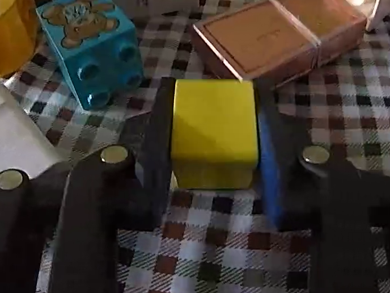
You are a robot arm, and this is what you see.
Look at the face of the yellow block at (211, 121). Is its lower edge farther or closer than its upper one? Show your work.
Normal (right, down, forward): (-0.04, -0.40, -0.92)
Result: Closer.

